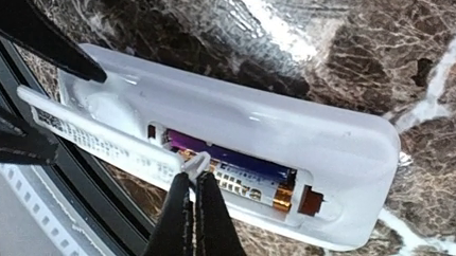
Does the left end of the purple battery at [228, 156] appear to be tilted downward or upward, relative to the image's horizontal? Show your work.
Ends: left [165, 134]; right [291, 176]
Result: up
